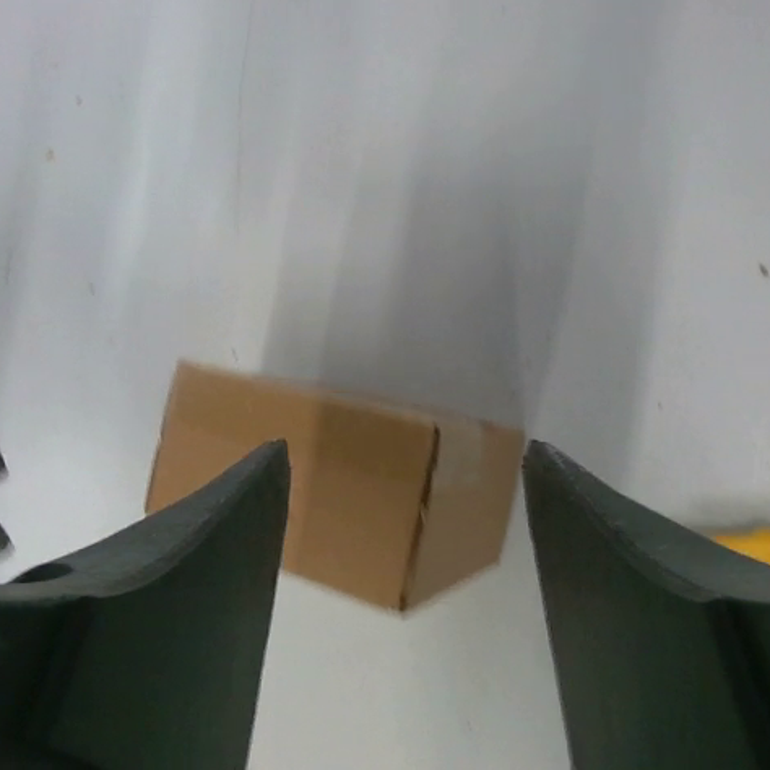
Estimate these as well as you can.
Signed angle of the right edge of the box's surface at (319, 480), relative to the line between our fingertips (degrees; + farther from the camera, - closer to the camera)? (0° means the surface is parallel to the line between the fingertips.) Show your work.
Normal (right, down, forward): (-0.45, -0.10, -0.89)
Line between the fingertips: (1.00, -0.01, -0.05)
Result: -24
